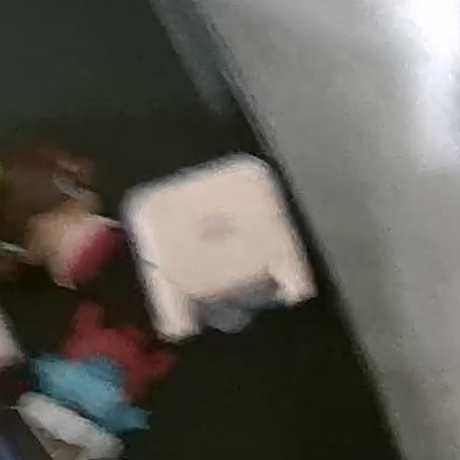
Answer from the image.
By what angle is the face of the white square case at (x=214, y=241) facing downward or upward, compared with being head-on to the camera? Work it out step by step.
Normal (right, down, forward): [0.08, -0.22, -0.97]
Result: 12° up.
